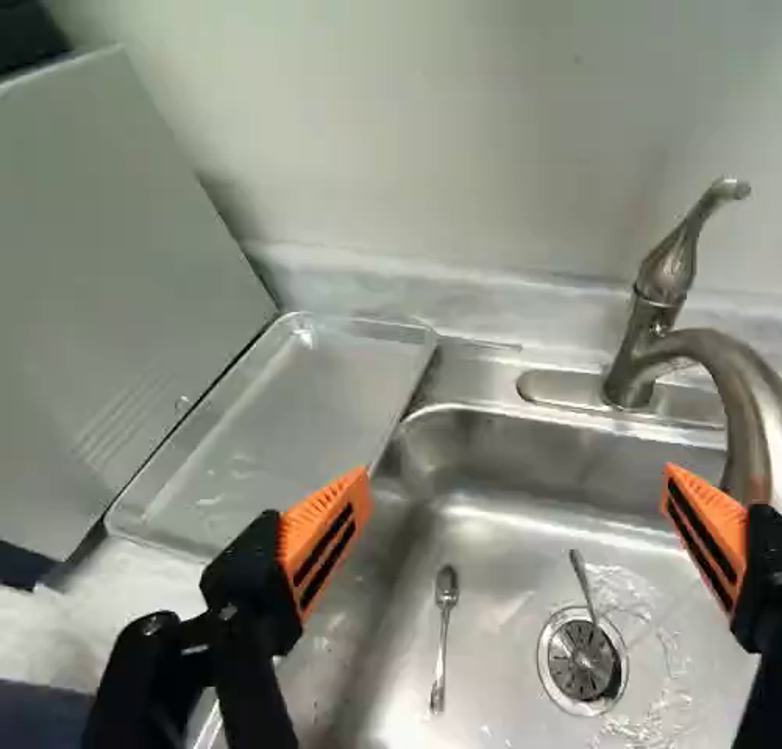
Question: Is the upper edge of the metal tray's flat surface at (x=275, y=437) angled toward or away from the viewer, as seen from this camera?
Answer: Away.

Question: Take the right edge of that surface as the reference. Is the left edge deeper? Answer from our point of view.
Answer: Yep.

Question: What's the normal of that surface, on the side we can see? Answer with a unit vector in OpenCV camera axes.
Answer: (-0.25, -0.66, -0.71)

